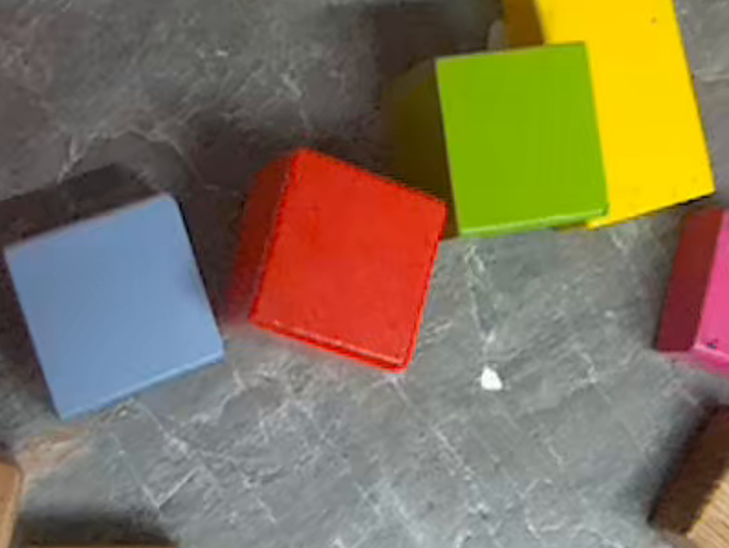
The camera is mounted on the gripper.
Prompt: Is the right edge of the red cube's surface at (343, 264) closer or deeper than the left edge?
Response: deeper

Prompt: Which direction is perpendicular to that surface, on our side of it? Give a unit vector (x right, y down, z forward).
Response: [0.30, -0.05, -0.95]

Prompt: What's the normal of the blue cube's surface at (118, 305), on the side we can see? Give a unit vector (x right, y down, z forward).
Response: [0.31, -0.05, -0.95]

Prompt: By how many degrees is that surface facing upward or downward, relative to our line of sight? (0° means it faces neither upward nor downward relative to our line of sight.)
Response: 1° up

